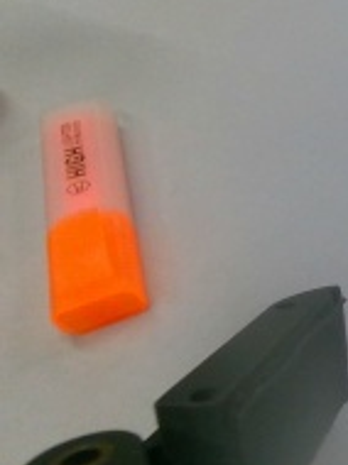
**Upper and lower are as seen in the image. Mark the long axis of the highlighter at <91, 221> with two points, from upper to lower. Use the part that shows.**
<74, 104> and <106, 331>

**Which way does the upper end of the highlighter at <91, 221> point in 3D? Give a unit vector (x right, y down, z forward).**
(-0.13, -0.64, 0.76)

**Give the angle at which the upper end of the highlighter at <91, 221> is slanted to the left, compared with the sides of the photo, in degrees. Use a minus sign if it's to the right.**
8

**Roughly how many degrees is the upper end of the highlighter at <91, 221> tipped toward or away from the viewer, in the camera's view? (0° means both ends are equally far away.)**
Away by 53°.

